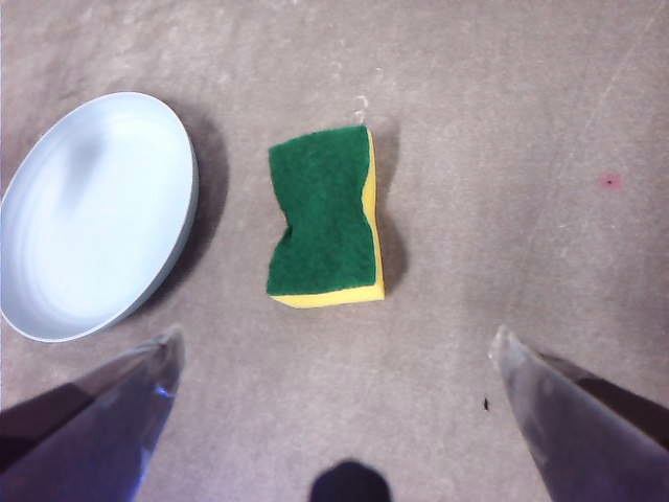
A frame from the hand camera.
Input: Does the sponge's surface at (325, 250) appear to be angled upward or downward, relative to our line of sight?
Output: upward
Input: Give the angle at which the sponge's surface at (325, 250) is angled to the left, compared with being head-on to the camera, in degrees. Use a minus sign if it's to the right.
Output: 29
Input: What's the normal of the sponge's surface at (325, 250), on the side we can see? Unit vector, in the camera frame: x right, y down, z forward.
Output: (-0.44, -0.32, -0.84)
